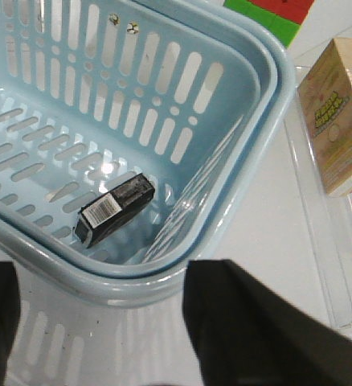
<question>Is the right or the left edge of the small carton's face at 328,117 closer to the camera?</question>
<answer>the right edge</answer>
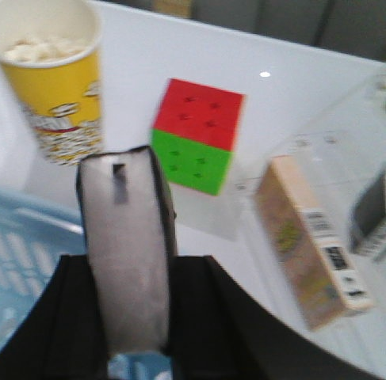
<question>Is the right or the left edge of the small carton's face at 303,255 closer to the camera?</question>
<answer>the right edge</answer>
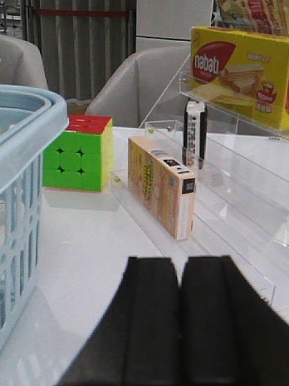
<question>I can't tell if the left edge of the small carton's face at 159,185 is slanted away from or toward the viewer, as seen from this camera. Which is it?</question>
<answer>away</answer>
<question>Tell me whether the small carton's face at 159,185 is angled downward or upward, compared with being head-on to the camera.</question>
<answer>down</answer>
